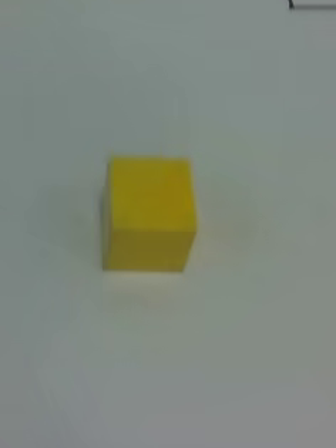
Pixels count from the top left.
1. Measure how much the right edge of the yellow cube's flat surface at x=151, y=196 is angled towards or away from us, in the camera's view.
9° away
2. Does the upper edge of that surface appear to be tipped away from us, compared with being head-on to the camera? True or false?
True
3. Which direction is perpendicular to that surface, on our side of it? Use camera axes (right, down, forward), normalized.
x=0.15, y=-0.51, z=-0.85
